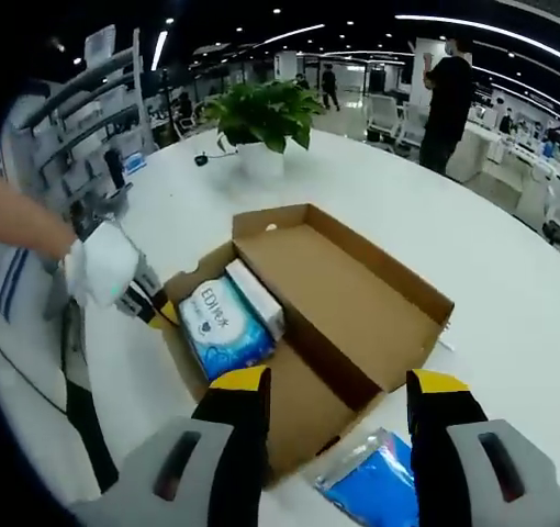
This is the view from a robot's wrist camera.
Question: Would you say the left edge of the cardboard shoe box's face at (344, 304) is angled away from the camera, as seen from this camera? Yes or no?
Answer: No

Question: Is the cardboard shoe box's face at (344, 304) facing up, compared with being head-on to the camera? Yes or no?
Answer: Yes

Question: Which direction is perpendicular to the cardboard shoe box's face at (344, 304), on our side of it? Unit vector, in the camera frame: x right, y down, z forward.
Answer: [0.14, -0.79, -0.60]

